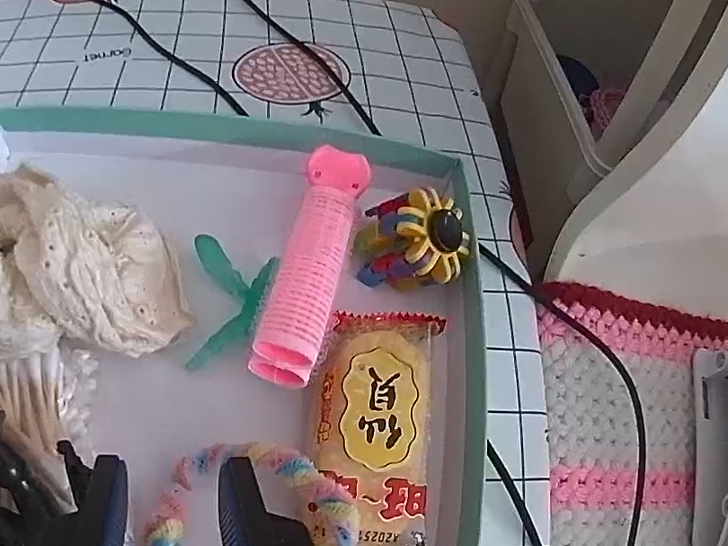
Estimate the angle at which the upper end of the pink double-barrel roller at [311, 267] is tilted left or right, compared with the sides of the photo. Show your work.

Ends: upper [345, 150]; lower [273, 382]
Result: Right by 17 degrees

